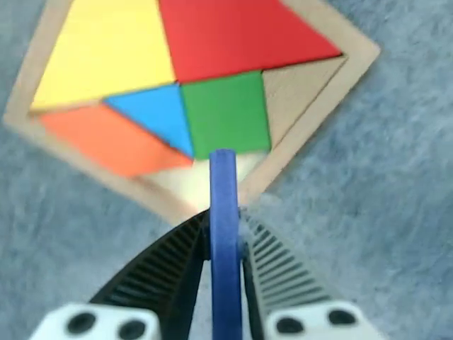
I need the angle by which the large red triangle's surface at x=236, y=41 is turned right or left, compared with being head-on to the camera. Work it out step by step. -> Normal (right, down, forward): [-0.04, 0.40, -0.91]
Result: Left by 1 deg
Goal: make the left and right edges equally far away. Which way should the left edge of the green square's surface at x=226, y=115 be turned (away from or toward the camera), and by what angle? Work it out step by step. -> Normal (right, down, forward): [-0.03, 0.41, -0.91]
Result: Turn it toward the camera by 2 deg
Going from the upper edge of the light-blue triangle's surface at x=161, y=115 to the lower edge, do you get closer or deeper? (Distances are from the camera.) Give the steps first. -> Normal (right, down, forward): [-0.06, 0.42, -0.90]
Result: Deeper
